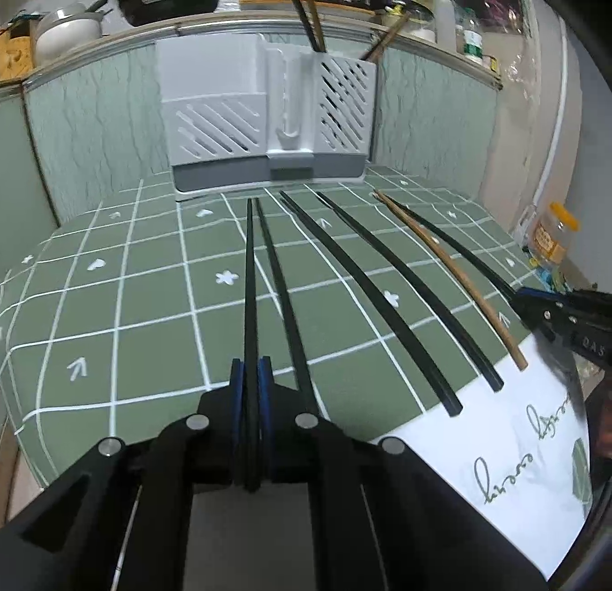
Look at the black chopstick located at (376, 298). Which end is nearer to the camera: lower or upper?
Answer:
lower
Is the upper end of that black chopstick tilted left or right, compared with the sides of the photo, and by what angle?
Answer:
39 deg left
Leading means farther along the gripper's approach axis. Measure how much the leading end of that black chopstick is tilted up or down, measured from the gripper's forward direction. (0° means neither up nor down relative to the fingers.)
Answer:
29 deg up
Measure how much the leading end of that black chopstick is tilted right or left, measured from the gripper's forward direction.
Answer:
19 deg left
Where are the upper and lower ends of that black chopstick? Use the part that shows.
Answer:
(279, 192) and (458, 414)
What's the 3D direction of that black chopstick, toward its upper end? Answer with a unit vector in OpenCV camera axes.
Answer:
x=-0.42, y=-0.66, z=0.62
